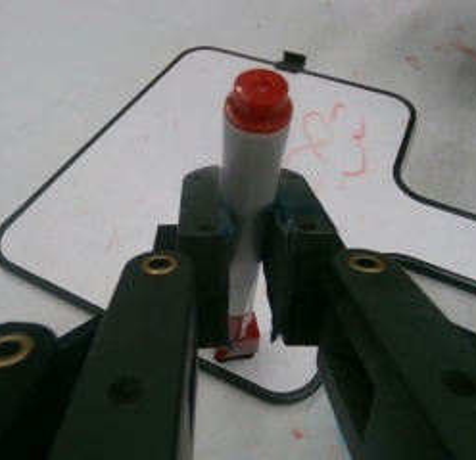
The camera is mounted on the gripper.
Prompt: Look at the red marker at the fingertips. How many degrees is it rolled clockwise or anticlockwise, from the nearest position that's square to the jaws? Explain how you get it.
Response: Ends: lower x=240, y=361; upper x=257, y=69
Axis, upper to lower (right, down, forward): x=-0.02, y=0.71, z=0.70
Fingers: x=-0.04, y=-0.30, z=0.95
Result: 0°.

